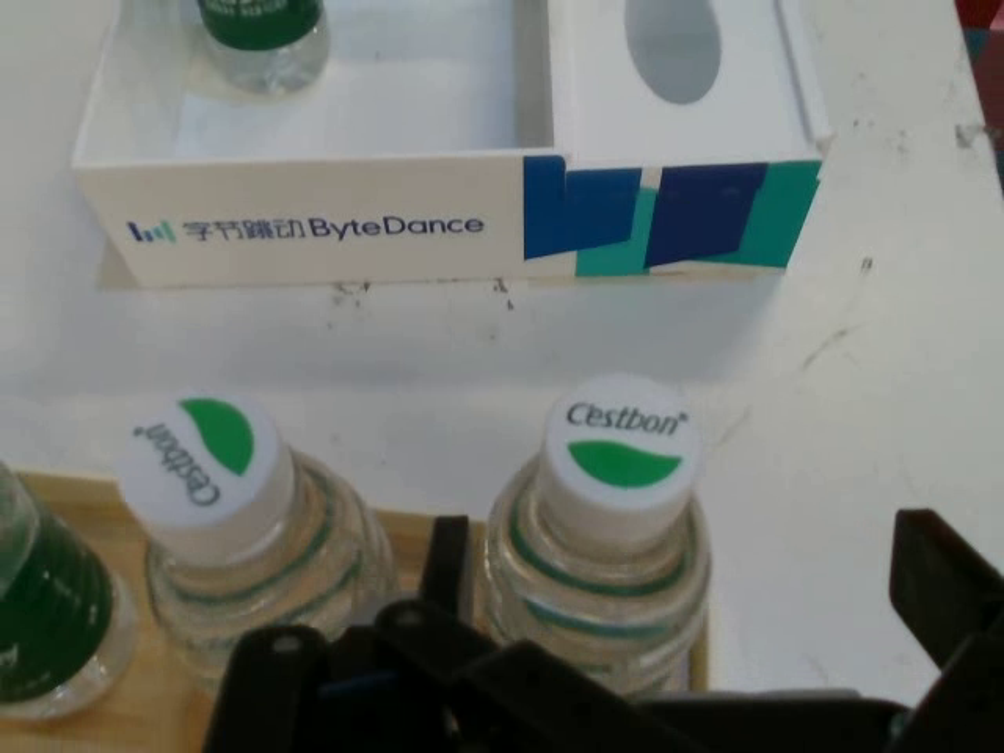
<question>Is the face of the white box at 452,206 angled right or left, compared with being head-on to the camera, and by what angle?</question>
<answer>left by 2°</answer>
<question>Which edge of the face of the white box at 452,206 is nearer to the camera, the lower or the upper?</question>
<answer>upper</answer>
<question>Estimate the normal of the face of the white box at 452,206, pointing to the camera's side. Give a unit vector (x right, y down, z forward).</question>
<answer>[0.00, 0.86, -0.51]</answer>
